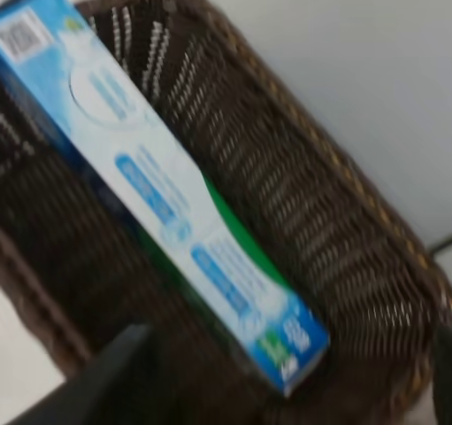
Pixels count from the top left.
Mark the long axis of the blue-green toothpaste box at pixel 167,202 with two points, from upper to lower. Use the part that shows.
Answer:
2,6 and 310,374
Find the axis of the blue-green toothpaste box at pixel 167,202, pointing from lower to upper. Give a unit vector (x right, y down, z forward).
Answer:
[-0.61, -0.77, -0.19]
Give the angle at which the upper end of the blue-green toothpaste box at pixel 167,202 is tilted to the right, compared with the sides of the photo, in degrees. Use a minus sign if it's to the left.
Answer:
-40
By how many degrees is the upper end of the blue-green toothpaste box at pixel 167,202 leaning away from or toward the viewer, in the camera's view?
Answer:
toward the viewer by 8°
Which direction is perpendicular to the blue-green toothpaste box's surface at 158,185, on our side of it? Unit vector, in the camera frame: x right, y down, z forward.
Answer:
[0.36, -0.05, -0.93]
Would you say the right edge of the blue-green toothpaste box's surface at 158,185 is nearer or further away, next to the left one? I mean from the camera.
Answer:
further away
